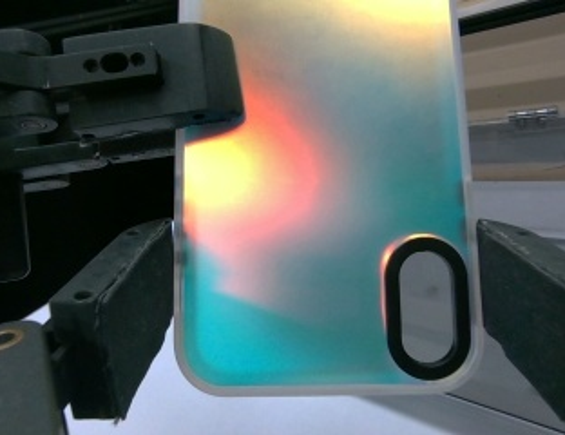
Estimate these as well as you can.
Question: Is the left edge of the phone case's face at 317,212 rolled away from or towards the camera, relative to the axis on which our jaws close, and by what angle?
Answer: Away by 1 degree.

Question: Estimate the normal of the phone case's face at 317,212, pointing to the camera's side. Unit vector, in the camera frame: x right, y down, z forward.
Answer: [-0.03, -0.09, -0.99]

